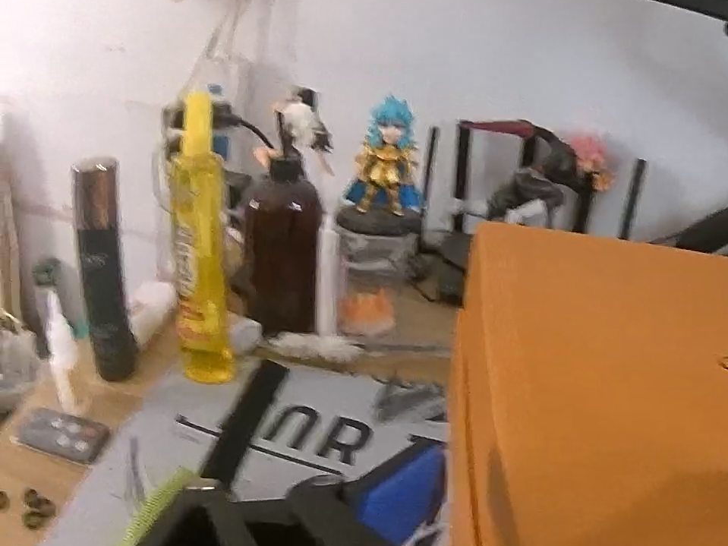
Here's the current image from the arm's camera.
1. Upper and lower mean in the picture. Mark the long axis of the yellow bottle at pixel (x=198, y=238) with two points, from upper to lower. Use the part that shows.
(x=199, y=91) and (x=215, y=384)
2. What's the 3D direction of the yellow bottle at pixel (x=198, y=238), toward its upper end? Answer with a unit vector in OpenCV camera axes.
(0.01, -0.93, -0.36)
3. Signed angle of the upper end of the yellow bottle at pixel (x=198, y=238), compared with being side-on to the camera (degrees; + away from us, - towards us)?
-18
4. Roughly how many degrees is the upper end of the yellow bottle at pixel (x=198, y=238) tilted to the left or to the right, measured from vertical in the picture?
to the left by 3°
